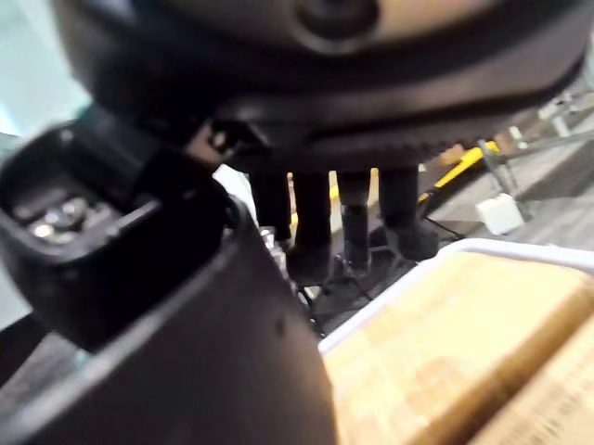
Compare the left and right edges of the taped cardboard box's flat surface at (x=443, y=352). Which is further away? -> the left edge
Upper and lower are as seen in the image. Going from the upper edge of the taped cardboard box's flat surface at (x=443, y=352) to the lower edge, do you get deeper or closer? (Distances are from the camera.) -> closer
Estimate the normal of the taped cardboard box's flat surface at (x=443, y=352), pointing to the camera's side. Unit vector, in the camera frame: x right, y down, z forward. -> (-0.57, -0.81, -0.14)
